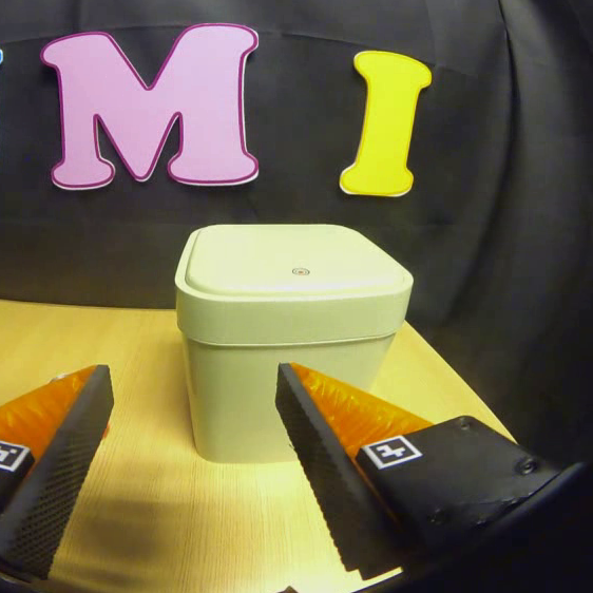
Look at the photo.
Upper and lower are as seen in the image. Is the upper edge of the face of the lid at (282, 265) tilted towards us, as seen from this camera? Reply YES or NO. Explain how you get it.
Normal (right, down, forward): (0.08, -0.88, -0.47)
Result: NO
